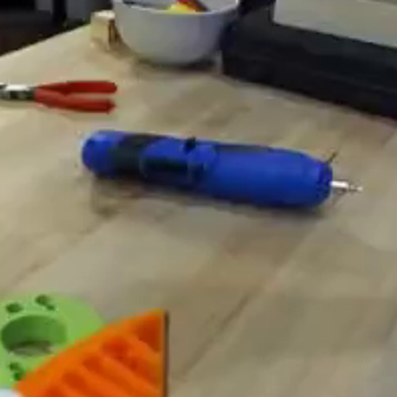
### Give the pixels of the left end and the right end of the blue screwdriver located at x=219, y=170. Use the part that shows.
x=83, y=148 and x=359, y=193

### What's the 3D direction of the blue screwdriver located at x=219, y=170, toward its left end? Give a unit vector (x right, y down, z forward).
[-0.97, -0.17, 0.17]

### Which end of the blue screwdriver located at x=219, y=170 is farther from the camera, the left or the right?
left

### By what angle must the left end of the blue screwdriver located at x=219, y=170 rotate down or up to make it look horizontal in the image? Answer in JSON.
{"turn": "down", "degrees": 9}

